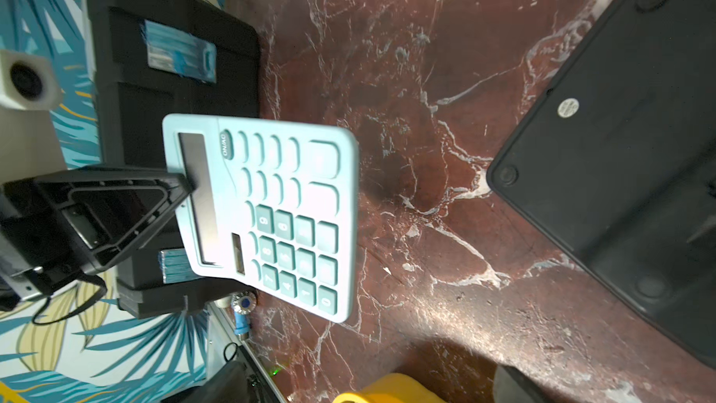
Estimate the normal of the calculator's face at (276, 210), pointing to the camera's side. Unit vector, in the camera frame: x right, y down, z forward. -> x=-0.45, y=0.21, z=-0.87
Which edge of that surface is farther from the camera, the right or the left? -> The left edge
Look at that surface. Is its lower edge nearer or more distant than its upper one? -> More distant
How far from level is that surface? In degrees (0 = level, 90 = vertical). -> 21 deg
